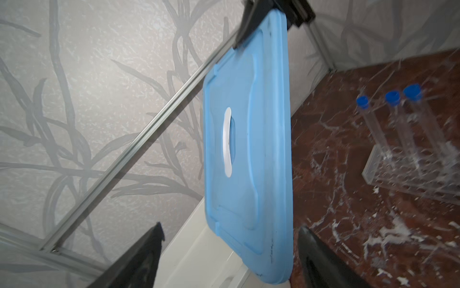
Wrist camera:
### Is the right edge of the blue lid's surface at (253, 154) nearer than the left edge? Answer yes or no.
yes

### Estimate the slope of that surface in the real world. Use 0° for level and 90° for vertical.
37 deg

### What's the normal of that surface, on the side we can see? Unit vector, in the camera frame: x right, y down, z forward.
(-0.89, -0.04, -0.46)

